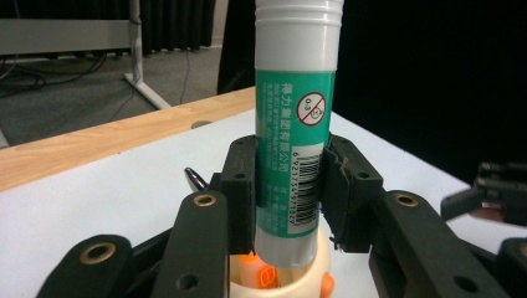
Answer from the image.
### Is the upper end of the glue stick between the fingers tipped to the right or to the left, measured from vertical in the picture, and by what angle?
Right by 4 degrees

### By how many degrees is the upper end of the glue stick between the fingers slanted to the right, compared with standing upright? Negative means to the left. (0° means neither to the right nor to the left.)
-14

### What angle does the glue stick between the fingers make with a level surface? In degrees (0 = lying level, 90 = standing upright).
69 degrees

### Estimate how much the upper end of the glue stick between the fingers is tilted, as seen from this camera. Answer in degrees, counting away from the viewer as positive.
-18

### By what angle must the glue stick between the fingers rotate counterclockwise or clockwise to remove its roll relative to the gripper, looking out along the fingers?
Turn it CCW by 2 degrees

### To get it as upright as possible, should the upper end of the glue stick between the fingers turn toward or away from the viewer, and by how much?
Turn it toward the viewer by 16 degrees

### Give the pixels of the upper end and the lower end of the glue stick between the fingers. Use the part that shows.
(302, 0) and (282, 267)

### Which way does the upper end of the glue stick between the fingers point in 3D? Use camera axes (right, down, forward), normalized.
(0.04, -0.96, -0.29)

